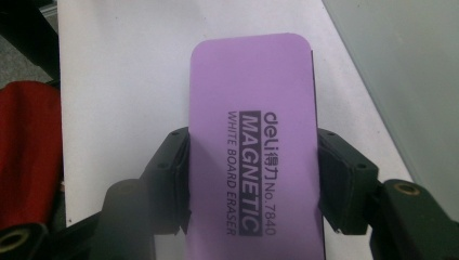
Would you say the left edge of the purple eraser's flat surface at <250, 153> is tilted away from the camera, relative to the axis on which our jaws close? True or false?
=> True.
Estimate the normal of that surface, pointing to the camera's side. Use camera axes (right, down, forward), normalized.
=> (-0.18, -0.20, -0.96)
